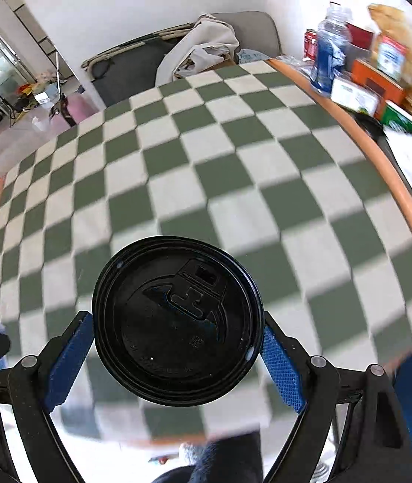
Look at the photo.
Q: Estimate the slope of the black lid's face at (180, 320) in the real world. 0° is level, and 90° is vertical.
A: 10°.
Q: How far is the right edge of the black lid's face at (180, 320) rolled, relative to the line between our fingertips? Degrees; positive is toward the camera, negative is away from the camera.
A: 7
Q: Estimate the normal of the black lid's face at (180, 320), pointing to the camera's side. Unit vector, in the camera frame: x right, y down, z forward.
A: [0.01, -0.31, -0.95]
